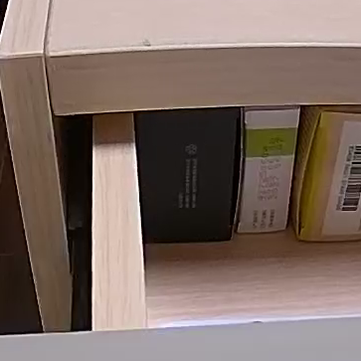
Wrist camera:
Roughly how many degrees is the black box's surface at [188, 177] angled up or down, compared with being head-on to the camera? 28 deg down
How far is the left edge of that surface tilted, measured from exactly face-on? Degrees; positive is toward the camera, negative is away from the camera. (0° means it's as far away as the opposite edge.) 6
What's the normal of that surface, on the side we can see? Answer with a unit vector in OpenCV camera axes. (0.08, 0.47, -0.88)
